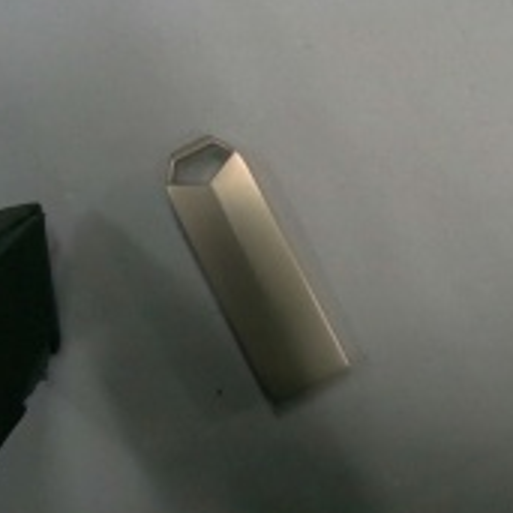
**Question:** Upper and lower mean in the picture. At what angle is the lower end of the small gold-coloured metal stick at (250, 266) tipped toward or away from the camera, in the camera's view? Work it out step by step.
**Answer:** Ends: lower (315, 389); upper (187, 145)
Axis, upper to lower (right, down, forward): x=0.47, y=0.88, z=-0.04
Result: 2° toward

